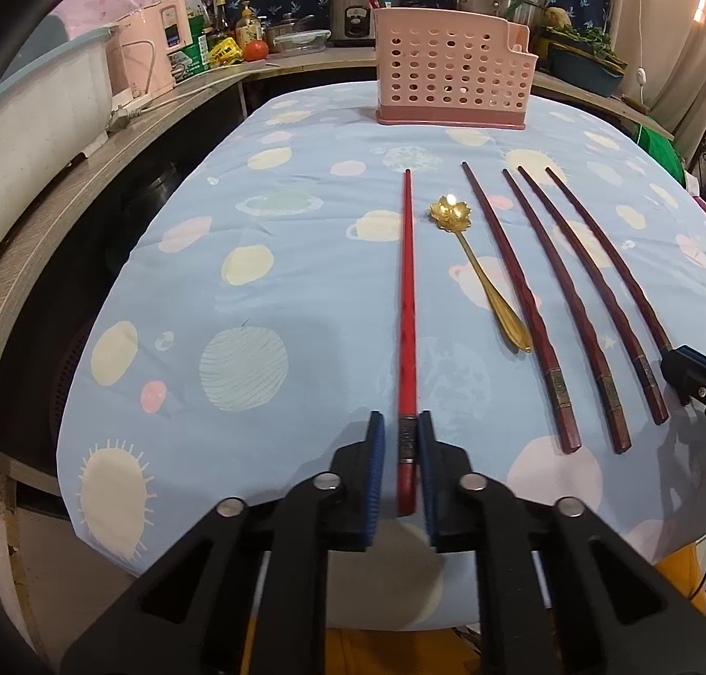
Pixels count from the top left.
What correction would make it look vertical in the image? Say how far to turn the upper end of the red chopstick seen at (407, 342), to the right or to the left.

0 degrees

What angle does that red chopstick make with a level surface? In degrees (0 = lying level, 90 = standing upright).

1 degree

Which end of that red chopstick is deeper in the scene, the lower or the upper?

the upper end

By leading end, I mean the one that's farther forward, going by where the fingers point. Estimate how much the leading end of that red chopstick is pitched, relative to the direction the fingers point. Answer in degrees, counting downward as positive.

-42

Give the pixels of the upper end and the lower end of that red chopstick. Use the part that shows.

(407, 169) and (406, 515)

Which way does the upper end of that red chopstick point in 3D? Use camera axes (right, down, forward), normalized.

[0.09, -0.84, 0.53]

